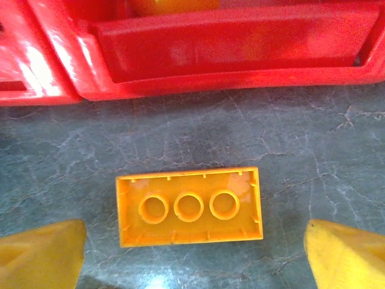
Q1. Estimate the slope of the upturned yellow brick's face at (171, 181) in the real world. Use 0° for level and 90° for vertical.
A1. 1°

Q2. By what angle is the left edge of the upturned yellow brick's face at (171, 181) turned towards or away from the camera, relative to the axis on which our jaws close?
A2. Away by 1°

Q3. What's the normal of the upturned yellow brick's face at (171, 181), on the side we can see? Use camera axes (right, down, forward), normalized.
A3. [-0.03, -0.02, -1.00]

